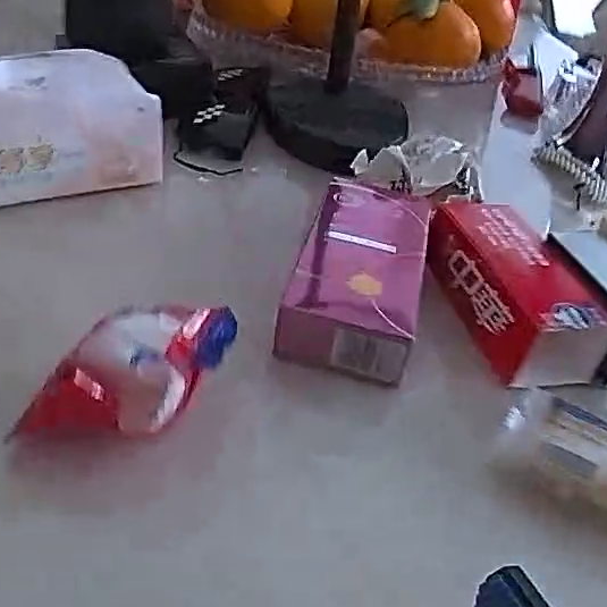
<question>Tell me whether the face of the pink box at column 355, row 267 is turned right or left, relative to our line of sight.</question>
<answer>Right.</answer>
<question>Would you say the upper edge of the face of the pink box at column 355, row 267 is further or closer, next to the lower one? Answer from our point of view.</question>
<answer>Further.</answer>
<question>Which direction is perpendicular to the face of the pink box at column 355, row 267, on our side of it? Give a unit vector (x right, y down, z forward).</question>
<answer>x=0.14, y=-0.78, z=-0.62</answer>
